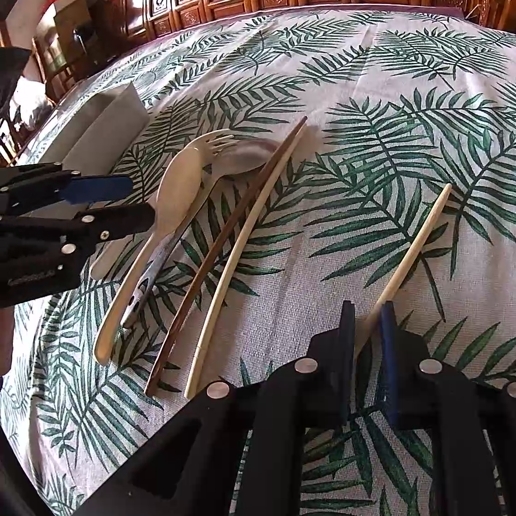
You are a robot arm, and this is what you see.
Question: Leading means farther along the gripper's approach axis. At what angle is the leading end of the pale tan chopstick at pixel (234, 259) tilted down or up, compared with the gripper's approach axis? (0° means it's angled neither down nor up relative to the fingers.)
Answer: 45° up

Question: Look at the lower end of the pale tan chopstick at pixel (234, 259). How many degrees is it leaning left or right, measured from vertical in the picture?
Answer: 23° left

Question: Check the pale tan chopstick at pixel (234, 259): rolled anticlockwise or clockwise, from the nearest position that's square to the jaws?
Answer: clockwise

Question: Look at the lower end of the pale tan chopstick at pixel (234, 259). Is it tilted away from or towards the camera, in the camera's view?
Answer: towards

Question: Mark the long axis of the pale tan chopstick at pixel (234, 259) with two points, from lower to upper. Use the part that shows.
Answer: (187, 398) and (301, 128)

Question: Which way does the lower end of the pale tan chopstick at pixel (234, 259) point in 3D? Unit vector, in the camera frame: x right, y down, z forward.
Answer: x=-0.37, y=0.87, z=-0.33

